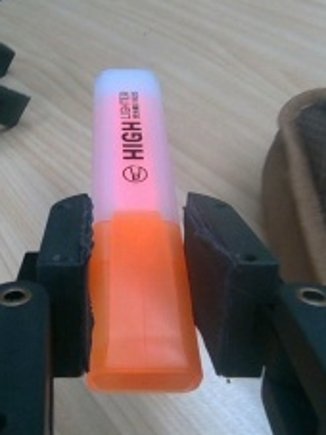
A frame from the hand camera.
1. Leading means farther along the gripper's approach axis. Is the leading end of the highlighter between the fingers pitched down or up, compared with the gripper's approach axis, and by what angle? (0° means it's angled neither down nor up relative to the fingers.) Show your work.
Ends: upper (134,67); lower (139,392)
Axis, lower to upper (right, down, forward): (-0.05, -0.80, 0.59)
Fingers: (-0.14, -0.34, 0.93)
Result: 34 deg up
